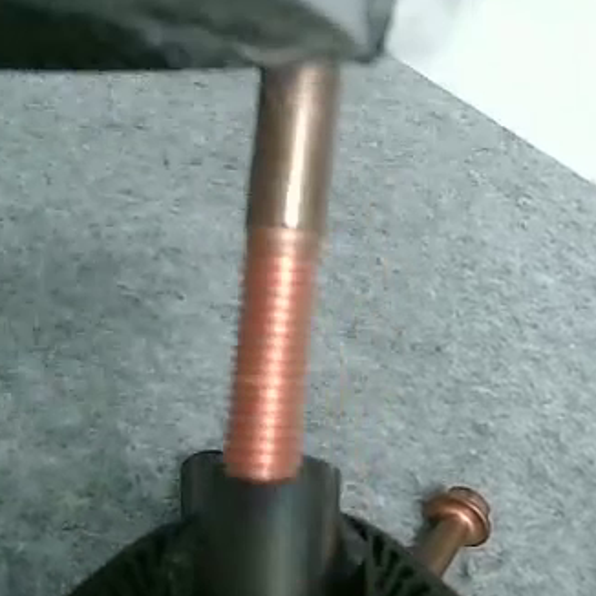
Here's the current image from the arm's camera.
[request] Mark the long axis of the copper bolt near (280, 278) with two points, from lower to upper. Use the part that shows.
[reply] (258, 481) and (304, 61)
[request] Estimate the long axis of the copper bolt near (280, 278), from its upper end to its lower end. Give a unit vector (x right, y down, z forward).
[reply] x=-0.12, y=0.98, z=0.14
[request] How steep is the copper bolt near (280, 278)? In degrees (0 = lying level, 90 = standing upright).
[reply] 59°
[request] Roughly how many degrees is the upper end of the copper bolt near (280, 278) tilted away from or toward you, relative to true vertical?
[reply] 30° away
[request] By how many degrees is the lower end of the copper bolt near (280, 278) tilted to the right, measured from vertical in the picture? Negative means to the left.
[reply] -6
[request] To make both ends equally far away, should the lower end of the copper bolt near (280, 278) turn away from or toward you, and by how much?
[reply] turn it 8° toward me
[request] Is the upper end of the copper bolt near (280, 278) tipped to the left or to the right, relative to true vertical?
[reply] left
